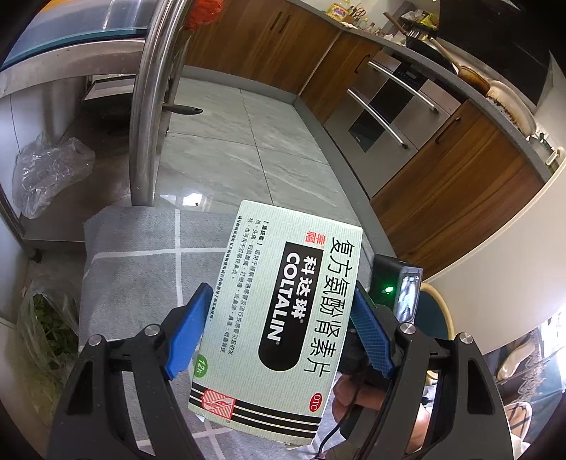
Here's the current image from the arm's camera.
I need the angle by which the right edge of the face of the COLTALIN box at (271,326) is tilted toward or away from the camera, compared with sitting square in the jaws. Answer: 1 degree away
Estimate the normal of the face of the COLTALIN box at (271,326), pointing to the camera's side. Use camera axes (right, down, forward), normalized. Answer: (0.04, -0.44, -0.90)
